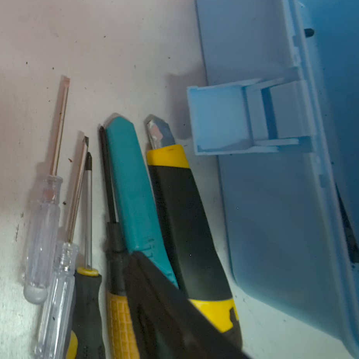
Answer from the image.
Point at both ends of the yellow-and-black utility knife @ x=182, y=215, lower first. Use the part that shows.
x=221, y=346 and x=152, y=116

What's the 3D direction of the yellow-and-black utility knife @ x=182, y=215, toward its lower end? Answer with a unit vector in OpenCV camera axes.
x=0.23, y=0.96, z=0.13

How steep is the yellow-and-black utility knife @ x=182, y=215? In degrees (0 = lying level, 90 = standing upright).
3°

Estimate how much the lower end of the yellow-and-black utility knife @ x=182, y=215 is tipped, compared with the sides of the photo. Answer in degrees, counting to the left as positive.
-17

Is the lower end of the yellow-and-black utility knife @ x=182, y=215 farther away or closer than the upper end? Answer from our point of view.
farther away

